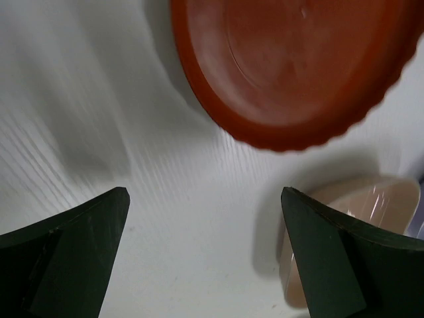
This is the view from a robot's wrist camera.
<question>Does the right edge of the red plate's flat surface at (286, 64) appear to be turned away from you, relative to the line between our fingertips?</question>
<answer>yes</answer>
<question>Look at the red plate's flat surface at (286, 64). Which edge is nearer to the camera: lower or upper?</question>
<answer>the upper edge</answer>
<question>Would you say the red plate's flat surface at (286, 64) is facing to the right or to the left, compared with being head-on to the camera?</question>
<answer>to the right</answer>
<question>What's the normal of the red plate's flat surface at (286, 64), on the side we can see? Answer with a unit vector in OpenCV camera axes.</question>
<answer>(0.35, 0.42, -0.84)</answer>
